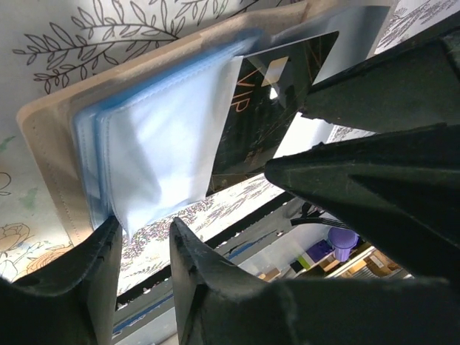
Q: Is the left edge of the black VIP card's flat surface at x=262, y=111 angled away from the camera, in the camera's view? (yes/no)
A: no
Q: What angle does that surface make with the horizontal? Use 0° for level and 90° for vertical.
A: 2 degrees
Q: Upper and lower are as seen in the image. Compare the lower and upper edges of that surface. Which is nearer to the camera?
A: upper
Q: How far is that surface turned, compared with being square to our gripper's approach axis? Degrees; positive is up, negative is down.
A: -3
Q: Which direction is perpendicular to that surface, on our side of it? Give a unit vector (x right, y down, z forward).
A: [0.58, 0.69, -0.43]
